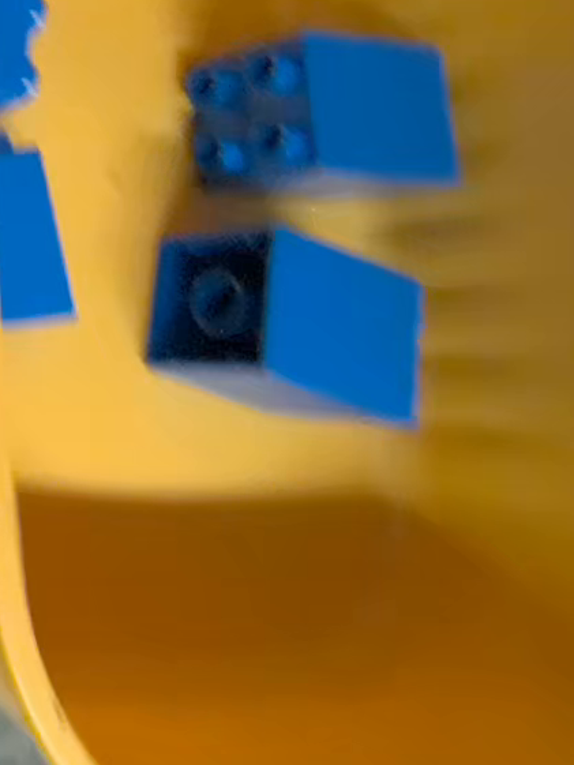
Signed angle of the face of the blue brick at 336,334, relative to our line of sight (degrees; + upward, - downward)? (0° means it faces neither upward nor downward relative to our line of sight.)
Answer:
4
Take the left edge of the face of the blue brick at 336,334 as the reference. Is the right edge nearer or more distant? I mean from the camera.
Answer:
More distant
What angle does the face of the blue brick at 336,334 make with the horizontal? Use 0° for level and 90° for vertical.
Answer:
3°
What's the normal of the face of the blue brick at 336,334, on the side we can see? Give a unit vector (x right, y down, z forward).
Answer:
(0.75, -0.01, -0.67)
